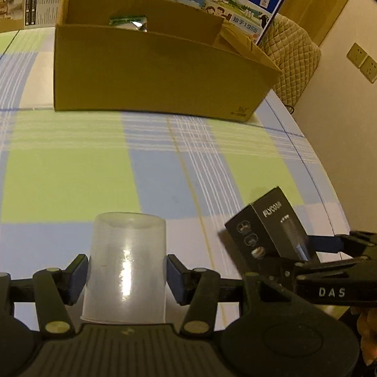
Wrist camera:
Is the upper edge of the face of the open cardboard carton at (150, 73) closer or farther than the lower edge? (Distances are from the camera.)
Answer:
closer
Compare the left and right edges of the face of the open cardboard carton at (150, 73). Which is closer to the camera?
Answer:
the left edge
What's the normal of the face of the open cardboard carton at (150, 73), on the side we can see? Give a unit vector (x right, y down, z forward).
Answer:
(0.27, 0.88, -0.40)
